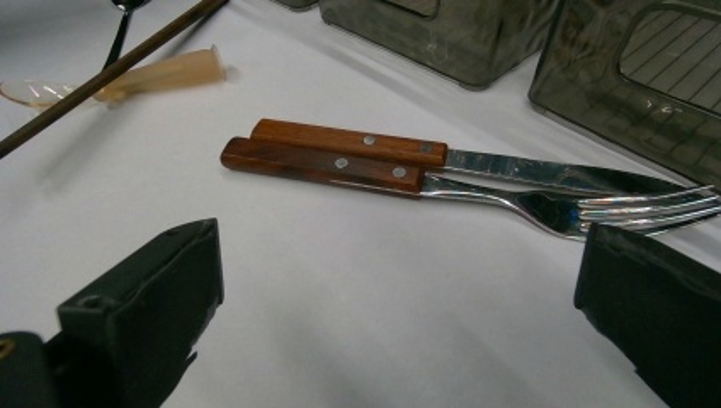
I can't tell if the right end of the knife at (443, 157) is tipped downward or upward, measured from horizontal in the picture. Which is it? Downward
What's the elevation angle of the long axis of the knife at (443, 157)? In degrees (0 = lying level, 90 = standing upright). 3 degrees
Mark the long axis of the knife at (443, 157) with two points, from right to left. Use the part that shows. (682, 194) and (251, 127)
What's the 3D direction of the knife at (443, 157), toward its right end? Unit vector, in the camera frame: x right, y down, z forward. (0.97, 0.18, -0.17)
